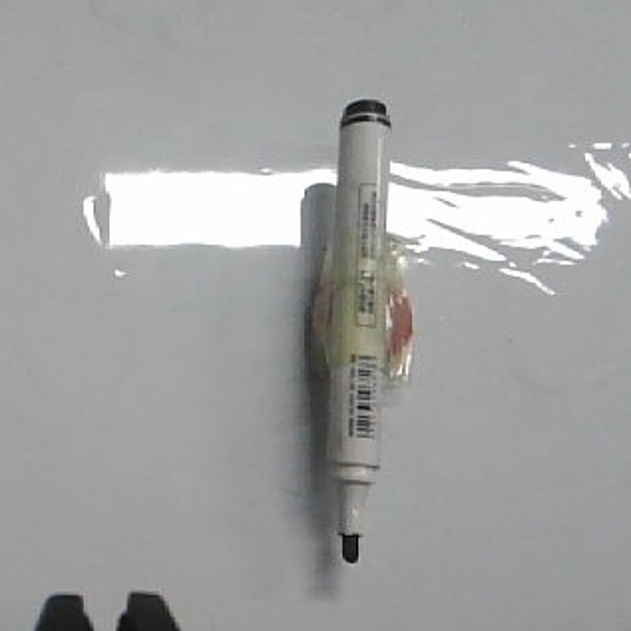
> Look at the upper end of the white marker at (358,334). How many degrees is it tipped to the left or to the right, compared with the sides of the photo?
Right by 2°.
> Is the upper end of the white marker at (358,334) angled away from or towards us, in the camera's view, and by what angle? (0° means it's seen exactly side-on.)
Away by 18°.
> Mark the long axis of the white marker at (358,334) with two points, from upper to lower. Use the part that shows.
(366,100) and (351,562)
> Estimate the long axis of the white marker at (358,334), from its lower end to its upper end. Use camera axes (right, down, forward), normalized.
[0.03, -0.95, 0.31]
